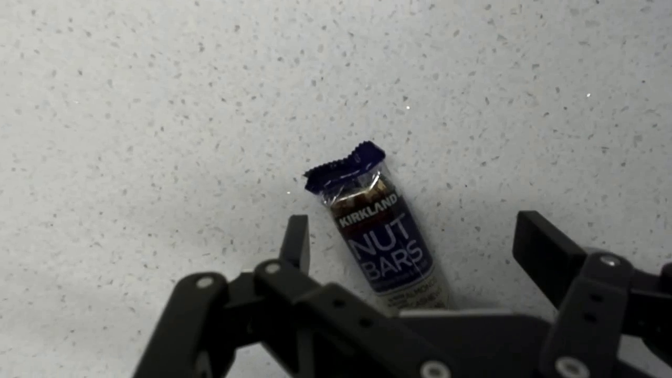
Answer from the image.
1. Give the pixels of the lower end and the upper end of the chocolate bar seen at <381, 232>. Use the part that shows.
<425, 318> and <340, 153>
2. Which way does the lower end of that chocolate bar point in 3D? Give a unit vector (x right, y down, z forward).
(0.46, 0.88, 0.11)
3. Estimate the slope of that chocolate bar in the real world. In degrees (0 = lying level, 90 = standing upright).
4°
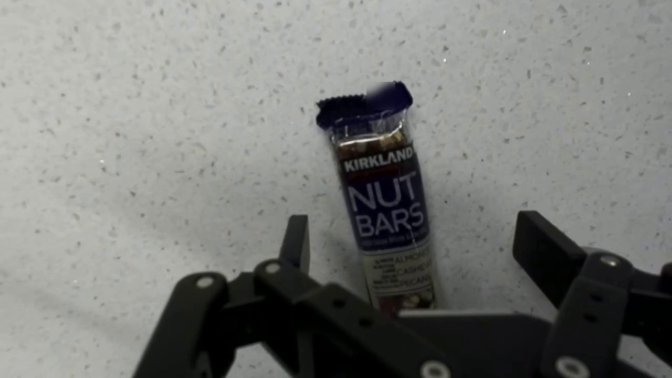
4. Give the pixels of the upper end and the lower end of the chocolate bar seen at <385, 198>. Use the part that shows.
<361, 88> and <411, 311>
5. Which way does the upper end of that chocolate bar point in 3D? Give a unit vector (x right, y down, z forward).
(-0.24, -0.95, -0.20)
